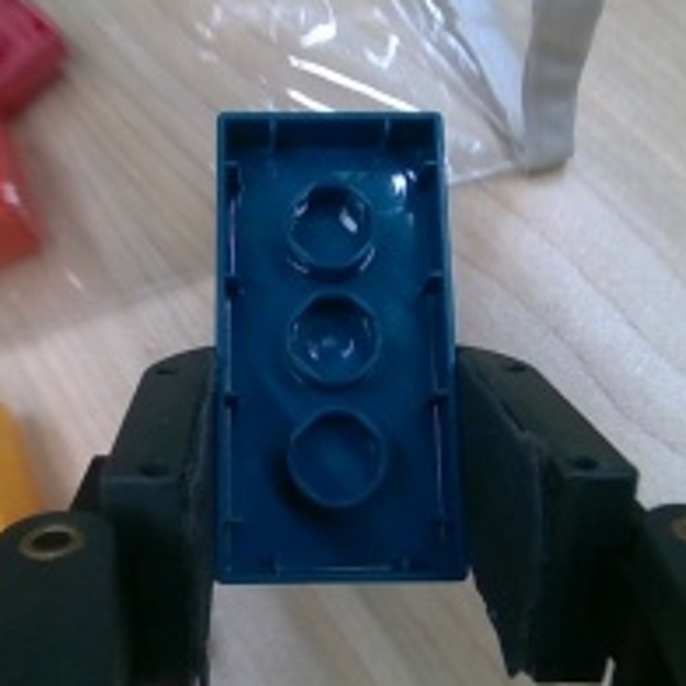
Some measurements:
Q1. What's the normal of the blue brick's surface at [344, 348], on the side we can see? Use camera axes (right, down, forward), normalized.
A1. [0.07, -0.22, -0.97]

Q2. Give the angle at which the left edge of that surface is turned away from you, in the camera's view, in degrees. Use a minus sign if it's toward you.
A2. -4

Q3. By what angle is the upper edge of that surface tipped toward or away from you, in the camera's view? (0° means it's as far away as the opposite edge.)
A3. away by 12°

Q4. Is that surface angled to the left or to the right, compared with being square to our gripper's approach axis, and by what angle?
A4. left by 2°

